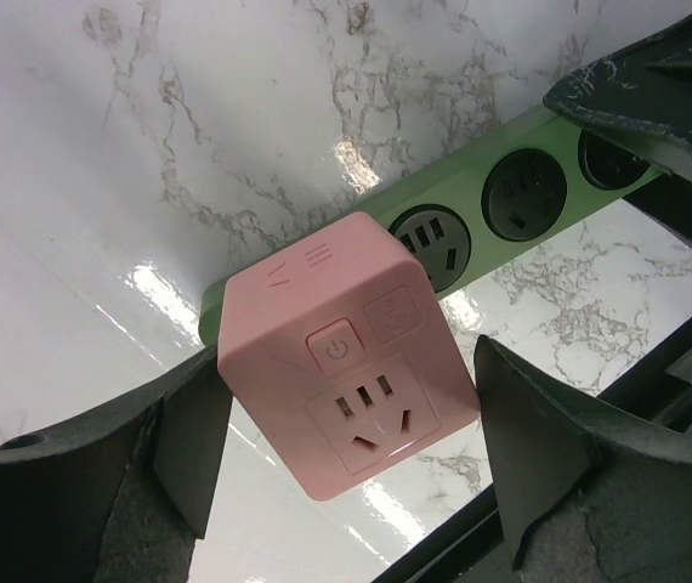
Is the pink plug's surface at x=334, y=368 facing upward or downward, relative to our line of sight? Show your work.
Normal (right, down, forward): x=0.16, y=0.30, z=-0.94
Result: Downward.

